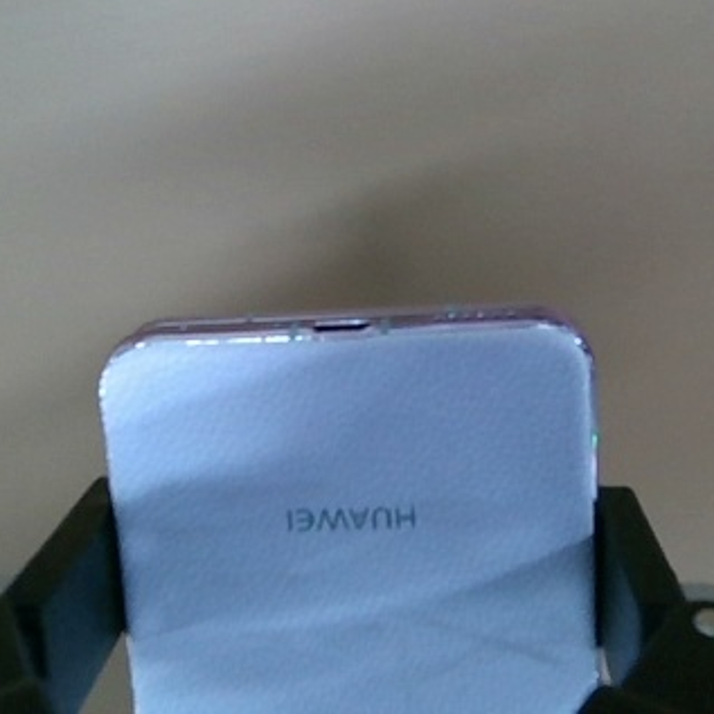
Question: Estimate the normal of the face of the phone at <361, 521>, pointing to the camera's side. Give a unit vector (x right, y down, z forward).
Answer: (-0.07, 0.25, -0.97)

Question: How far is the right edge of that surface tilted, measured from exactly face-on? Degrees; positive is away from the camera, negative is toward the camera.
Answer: -4

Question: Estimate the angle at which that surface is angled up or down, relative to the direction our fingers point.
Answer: 2° up

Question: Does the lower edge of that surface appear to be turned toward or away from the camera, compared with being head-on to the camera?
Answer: away from the camera

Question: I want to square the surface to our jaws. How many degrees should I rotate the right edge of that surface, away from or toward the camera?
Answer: 0°

